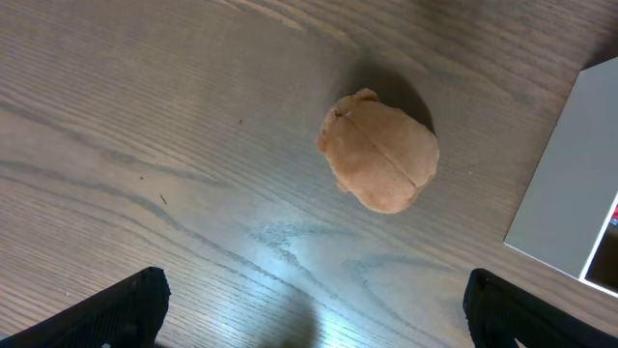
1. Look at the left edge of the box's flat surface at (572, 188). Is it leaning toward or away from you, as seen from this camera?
Away
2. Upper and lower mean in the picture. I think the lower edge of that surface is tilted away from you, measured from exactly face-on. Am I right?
Nope
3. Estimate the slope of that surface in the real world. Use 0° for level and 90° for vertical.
87°
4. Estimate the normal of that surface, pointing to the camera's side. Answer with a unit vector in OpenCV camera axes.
[-0.92, -0.36, 0.14]
